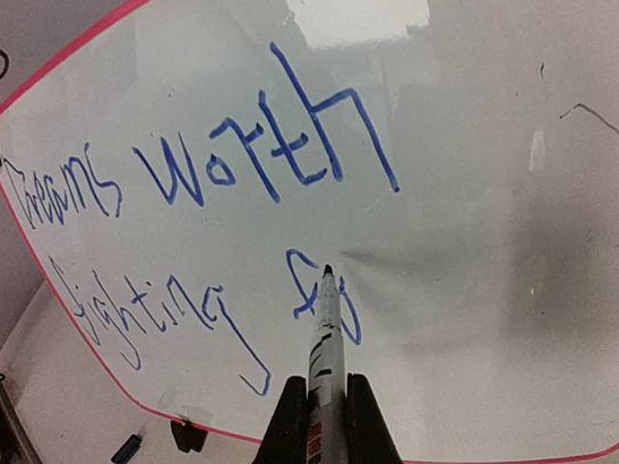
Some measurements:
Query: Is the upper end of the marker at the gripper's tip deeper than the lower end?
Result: yes
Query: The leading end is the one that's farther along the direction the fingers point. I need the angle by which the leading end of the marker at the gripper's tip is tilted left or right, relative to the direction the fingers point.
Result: right by 1°
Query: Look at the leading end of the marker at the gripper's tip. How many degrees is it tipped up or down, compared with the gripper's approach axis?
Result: down by 9°
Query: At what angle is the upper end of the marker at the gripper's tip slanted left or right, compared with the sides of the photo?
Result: right by 1°
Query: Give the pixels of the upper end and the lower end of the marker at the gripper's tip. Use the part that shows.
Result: column 329, row 265 and column 325, row 463
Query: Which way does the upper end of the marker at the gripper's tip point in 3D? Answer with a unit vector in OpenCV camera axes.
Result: x=0.06, y=-0.39, z=0.92
